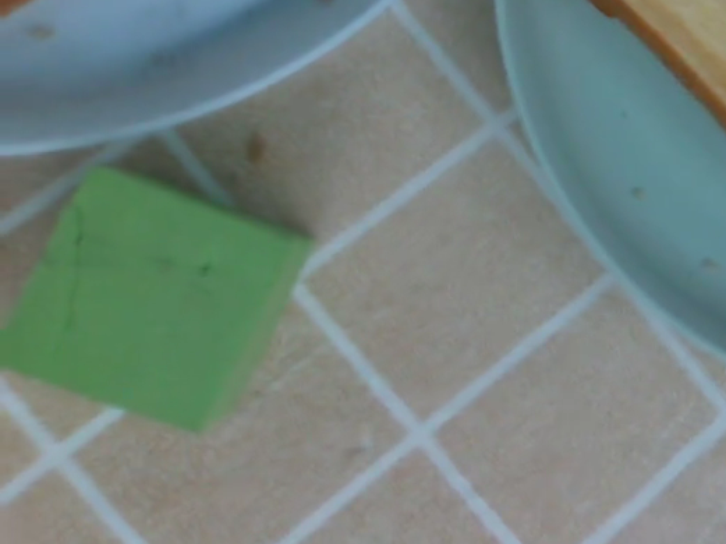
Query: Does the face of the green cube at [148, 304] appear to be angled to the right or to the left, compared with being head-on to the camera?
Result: To the left
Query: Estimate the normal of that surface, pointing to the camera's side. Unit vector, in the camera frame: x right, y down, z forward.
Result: x=-0.08, y=0.03, z=-1.00
